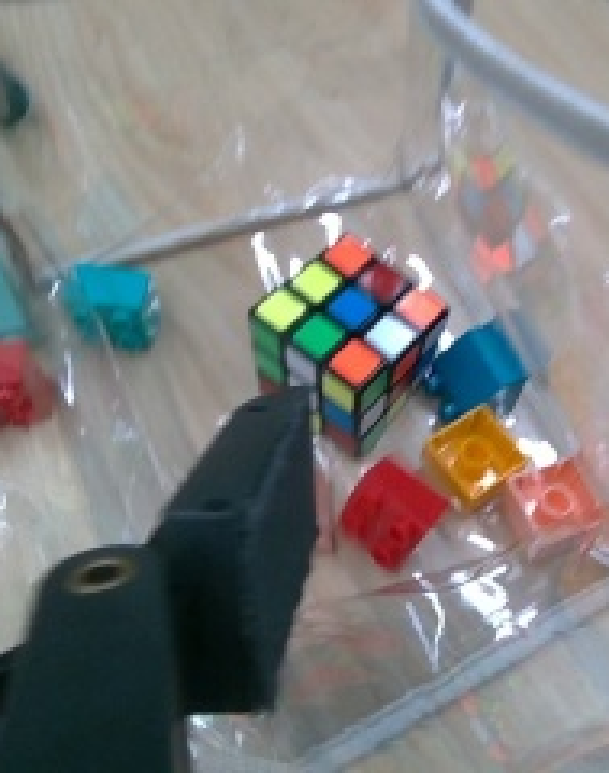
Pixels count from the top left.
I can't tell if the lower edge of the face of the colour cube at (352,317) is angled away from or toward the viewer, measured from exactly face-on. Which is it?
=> toward the viewer
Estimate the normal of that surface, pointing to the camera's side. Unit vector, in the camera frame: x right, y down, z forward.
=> [0.00, -0.49, -0.87]
